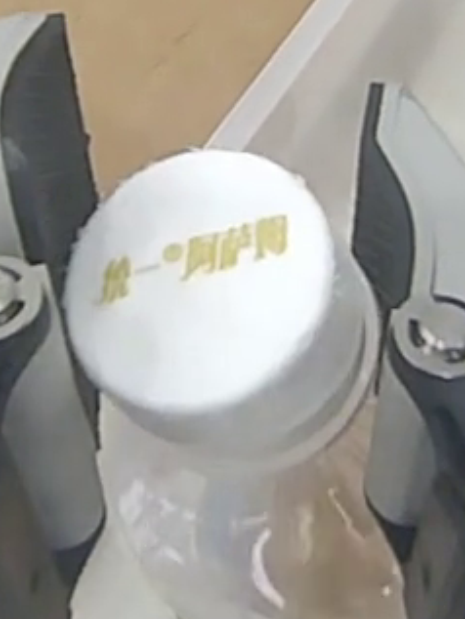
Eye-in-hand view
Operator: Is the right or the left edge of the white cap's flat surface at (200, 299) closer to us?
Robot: Right.
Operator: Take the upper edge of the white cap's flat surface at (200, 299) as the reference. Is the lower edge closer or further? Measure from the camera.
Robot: Closer.
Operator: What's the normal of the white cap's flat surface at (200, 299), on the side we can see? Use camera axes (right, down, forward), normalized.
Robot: x=-0.20, y=-0.31, z=-0.93
